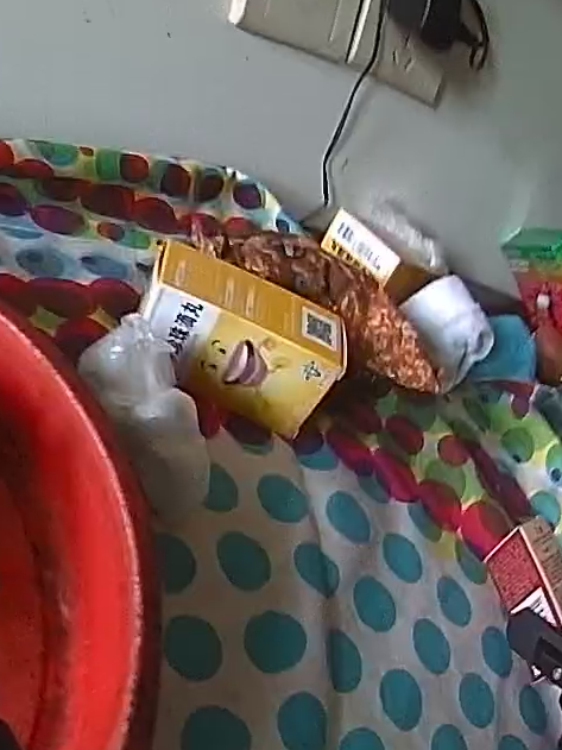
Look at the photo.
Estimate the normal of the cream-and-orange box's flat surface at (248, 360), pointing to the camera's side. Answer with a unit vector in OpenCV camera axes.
x=-0.07, y=0.70, z=-0.71
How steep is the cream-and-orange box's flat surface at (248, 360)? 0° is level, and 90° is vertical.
81°
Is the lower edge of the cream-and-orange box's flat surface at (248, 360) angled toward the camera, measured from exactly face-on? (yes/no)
No
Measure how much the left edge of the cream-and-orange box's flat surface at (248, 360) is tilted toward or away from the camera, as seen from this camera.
8° away from the camera
